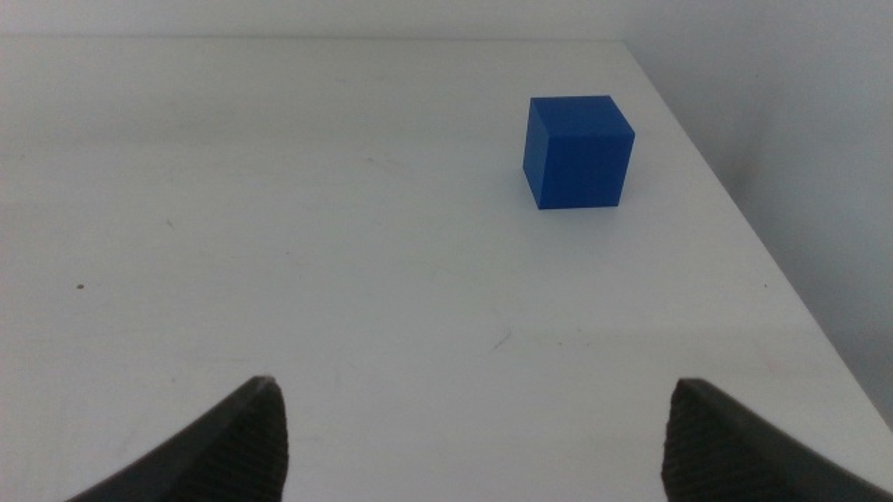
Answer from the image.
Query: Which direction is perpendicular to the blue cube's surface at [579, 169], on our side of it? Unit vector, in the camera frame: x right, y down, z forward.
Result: x=0.08, y=0.67, z=-0.73
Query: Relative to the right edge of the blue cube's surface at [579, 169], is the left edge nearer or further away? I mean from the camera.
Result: nearer
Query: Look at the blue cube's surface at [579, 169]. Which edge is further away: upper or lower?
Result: lower
